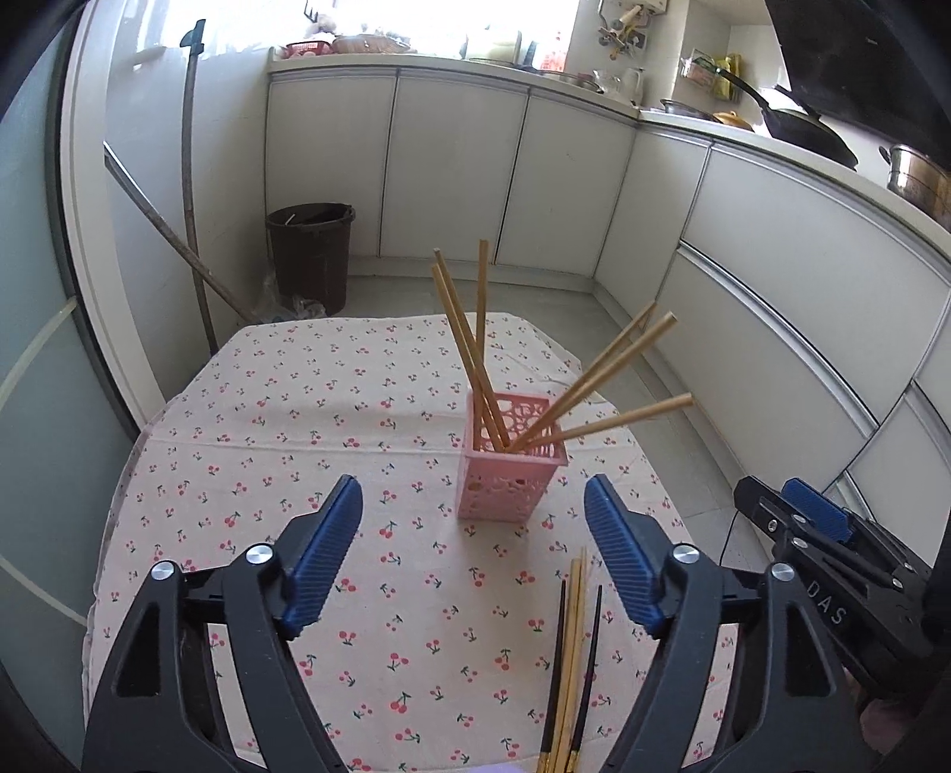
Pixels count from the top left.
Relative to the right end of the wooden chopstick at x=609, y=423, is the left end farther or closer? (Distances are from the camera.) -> Farther.
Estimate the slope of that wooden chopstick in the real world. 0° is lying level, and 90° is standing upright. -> 52°.
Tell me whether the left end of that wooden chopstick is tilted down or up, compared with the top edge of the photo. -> Down.
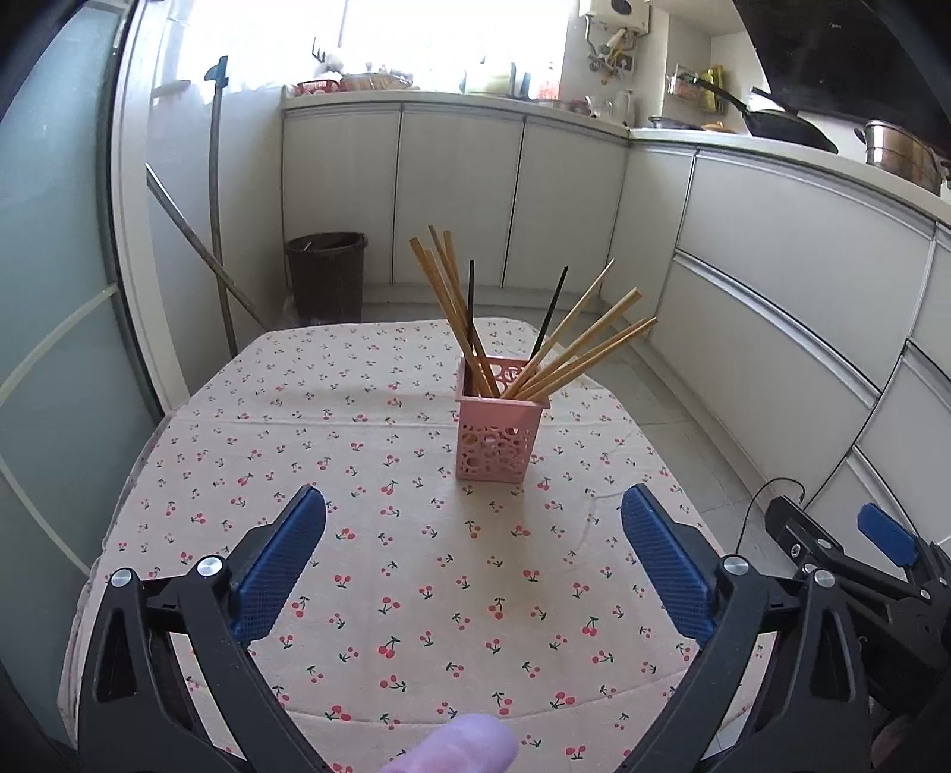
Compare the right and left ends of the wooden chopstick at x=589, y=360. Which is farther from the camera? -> The left end.
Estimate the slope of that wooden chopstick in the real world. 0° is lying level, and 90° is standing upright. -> 55°.
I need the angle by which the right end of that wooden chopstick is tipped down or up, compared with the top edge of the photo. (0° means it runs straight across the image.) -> Up by 33°.
